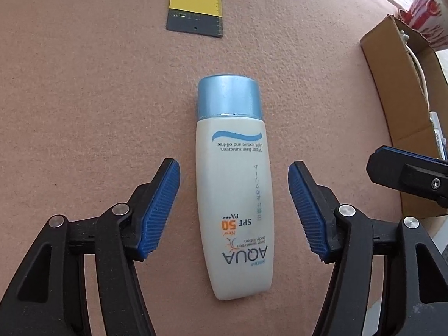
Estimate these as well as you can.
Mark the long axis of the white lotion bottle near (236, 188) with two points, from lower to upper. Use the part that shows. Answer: (241, 299) and (230, 74)
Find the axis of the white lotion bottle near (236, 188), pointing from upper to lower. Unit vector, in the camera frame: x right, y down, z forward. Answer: [0.04, 1.00, -0.07]
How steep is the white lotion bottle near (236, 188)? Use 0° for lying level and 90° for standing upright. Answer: 4°
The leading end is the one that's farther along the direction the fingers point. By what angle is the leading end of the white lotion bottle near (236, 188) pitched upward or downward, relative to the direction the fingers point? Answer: Up by 55°
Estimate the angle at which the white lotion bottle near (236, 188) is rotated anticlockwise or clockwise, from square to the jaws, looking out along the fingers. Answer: Anticlockwise by 3°
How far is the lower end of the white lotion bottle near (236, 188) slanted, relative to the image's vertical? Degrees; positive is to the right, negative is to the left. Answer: 3
